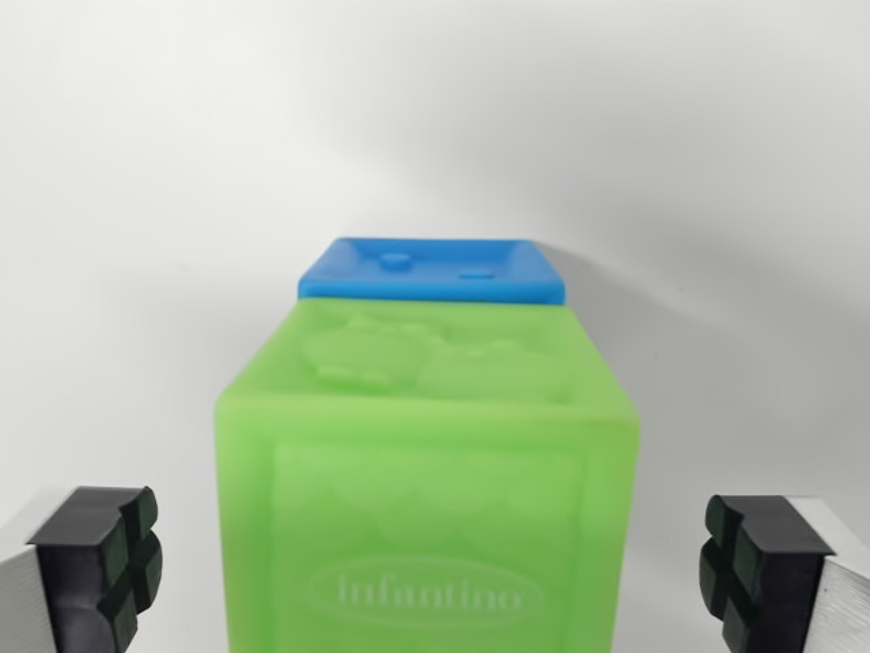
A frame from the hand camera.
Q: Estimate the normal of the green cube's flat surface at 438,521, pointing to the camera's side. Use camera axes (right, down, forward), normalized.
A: x=-0.02, y=0.25, z=-0.97
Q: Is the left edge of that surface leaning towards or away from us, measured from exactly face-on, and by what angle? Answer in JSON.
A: {"direction": "away", "degrees": 1}
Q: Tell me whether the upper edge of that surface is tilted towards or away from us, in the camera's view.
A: Towards
